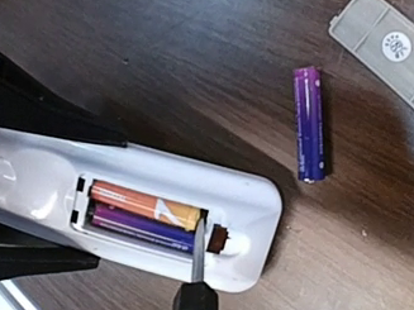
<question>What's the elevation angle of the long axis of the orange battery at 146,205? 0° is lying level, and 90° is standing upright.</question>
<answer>27 degrees.</answer>
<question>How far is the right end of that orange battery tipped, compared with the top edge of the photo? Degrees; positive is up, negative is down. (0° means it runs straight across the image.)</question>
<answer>-17</answer>
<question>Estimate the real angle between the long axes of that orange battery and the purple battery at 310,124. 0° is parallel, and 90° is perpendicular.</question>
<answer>70 degrees.</answer>
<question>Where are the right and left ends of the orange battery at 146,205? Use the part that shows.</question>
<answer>201,221 and 91,188</answer>
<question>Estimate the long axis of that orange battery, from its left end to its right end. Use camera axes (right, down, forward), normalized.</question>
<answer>(0.96, 0.27, 0.03)</answer>
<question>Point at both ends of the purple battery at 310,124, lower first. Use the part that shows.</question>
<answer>313,181 and 305,67</answer>
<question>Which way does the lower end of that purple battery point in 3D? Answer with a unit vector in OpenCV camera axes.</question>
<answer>(0.06, 1.00, 0.07)</answer>
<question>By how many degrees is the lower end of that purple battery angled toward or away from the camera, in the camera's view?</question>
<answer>Away from the camera by 1 degree.</answer>
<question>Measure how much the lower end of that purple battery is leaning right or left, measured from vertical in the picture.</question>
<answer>Right by 4 degrees.</answer>
